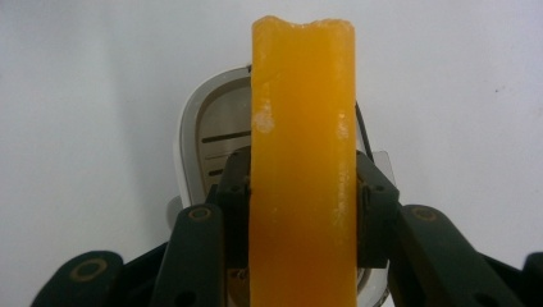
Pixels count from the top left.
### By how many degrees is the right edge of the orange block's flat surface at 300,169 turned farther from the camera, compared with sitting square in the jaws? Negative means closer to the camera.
-3

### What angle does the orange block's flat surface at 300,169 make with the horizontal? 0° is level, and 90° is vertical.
4°

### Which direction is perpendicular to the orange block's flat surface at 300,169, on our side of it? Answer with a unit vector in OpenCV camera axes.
(-0.05, -0.03, -1.00)

